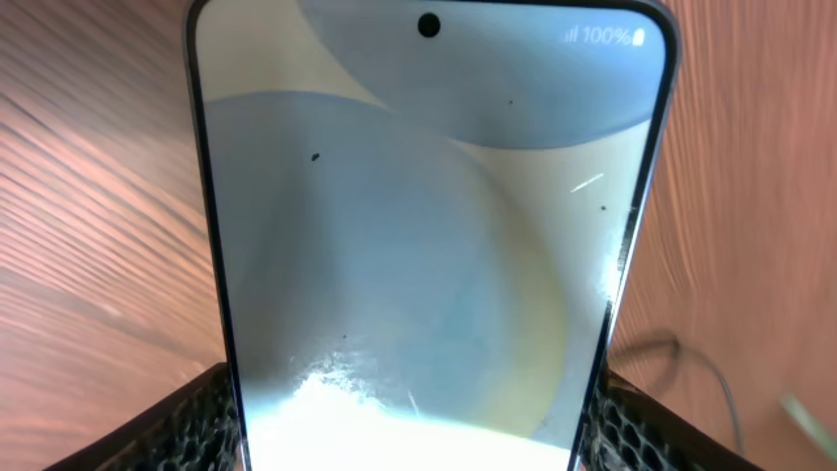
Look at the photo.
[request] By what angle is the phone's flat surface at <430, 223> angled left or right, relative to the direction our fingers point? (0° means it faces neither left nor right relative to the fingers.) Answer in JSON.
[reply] {"direction": "left", "degrees": 2}
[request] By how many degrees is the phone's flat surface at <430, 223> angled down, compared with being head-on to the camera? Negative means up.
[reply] 17
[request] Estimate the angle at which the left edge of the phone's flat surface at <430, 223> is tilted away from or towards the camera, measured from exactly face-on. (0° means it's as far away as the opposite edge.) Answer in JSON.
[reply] {"direction": "away", "degrees": 1}
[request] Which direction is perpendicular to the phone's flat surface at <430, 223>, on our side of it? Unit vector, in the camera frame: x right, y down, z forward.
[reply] (-0.04, 0.33, -0.94)
